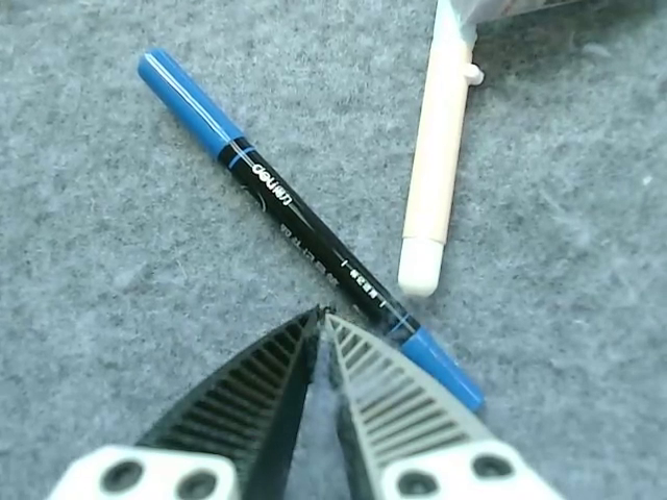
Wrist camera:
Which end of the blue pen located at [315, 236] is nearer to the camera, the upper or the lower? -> lower
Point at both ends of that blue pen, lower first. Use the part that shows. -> [477, 409] and [144, 54]
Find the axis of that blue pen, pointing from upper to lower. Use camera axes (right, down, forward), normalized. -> (0.68, 0.72, -0.11)
